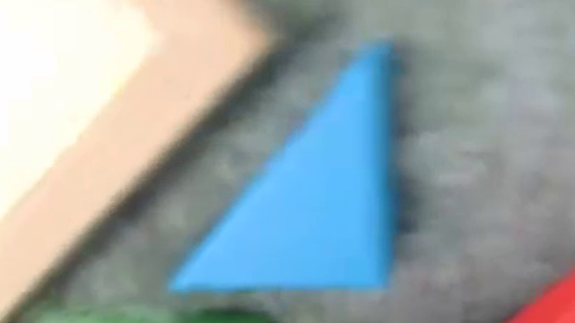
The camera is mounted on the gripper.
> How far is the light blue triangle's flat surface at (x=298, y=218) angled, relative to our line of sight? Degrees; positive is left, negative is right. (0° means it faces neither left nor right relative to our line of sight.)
16
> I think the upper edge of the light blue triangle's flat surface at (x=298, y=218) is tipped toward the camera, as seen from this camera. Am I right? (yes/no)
Yes.
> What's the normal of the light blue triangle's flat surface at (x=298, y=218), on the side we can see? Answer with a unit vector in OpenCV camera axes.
(-0.28, 0.28, -0.92)
